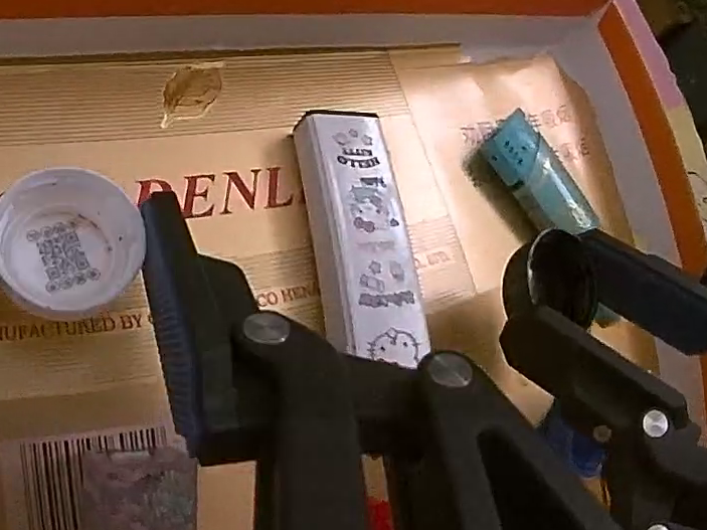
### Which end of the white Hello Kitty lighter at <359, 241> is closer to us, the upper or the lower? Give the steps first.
Ends: upper <330, 106>; lower <380, 376>
Axis, lower to upper (right, down, forward): [-0.20, -0.95, 0.25]
Result: Lower

